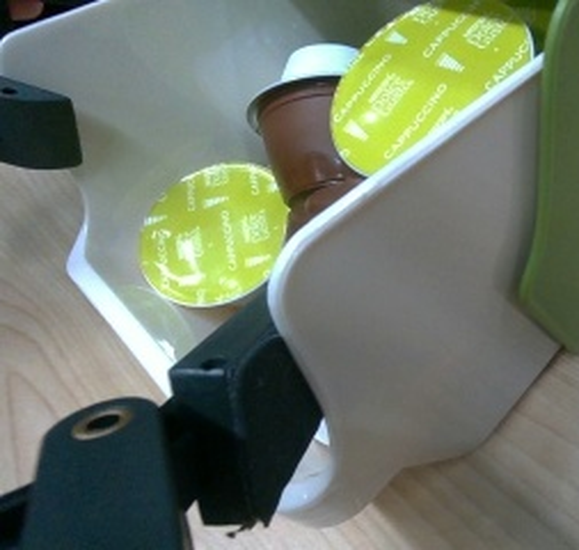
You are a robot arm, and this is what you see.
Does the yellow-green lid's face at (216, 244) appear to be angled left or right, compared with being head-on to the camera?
Left
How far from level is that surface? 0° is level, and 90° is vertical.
25°
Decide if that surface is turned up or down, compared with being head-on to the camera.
Up
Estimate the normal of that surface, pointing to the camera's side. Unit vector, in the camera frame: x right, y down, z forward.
[-0.41, -0.28, -0.87]
